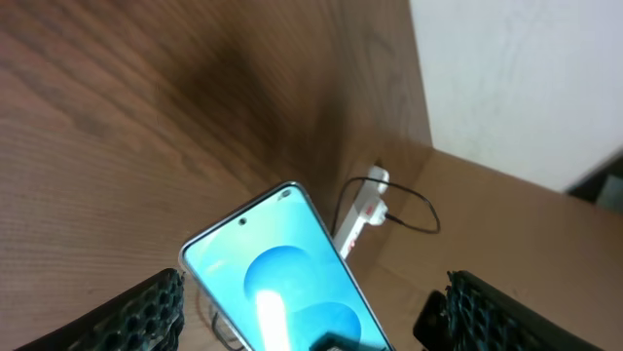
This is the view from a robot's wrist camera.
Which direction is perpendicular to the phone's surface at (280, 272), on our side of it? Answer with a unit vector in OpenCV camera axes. [0.29, 0.19, -0.94]
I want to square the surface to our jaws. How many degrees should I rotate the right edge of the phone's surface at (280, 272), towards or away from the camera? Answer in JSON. {"turn": "towards", "degrees": 17}
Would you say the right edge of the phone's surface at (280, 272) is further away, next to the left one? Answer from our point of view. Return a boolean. true
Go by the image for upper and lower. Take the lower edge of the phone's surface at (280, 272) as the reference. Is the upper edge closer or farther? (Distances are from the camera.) closer
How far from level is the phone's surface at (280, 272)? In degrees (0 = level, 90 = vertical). 42°
